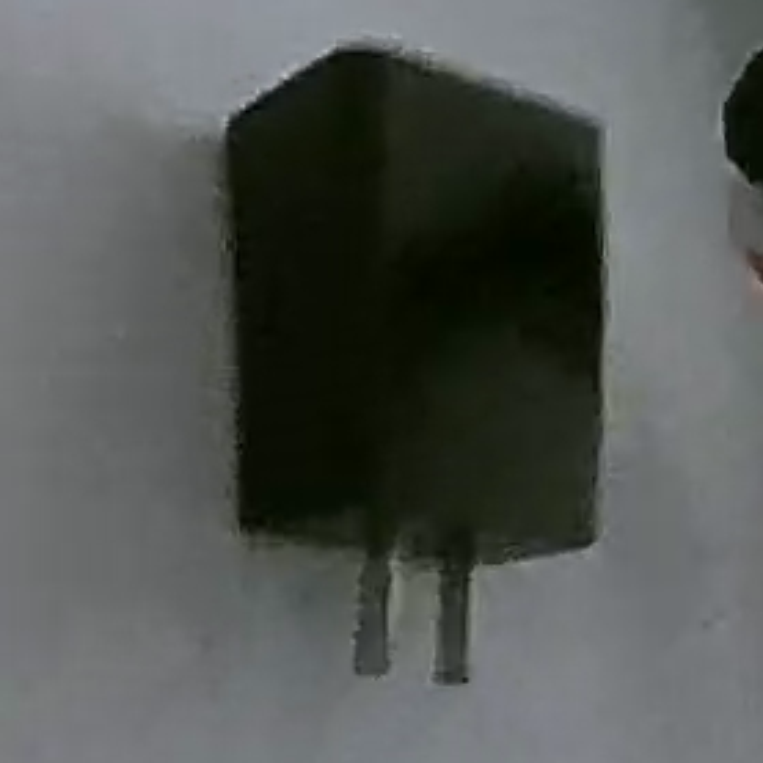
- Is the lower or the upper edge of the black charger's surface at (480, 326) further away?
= Upper.
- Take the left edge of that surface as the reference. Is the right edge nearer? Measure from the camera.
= No.
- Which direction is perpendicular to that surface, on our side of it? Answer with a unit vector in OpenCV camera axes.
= (0.64, -0.09, -0.76)
